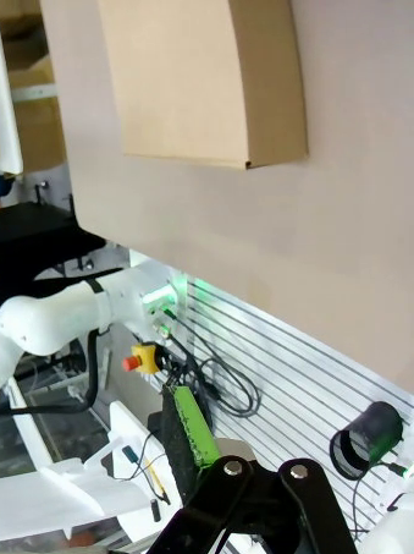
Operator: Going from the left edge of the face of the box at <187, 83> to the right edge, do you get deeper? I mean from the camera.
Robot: No
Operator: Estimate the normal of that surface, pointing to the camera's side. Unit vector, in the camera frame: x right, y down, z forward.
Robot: [-0.76, 0.23, -0.61]
